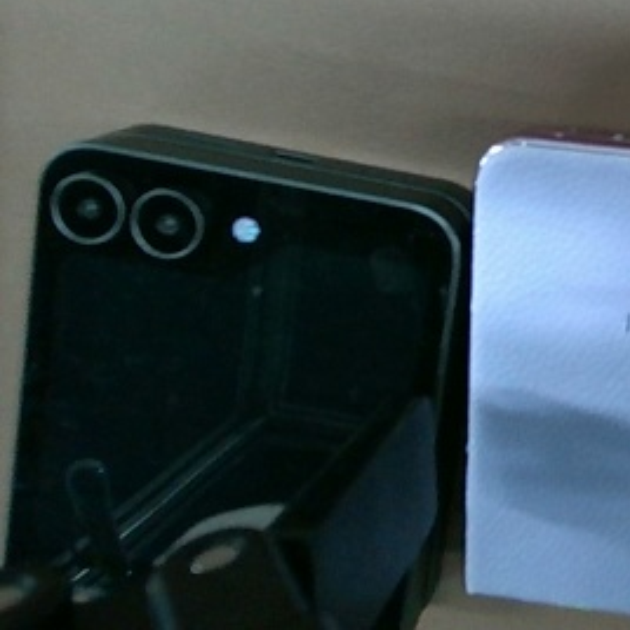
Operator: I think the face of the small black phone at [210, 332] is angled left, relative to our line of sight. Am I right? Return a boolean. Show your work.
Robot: Normal (right, down, forward): [-0.41, 0.39, -0.82]
Result: true
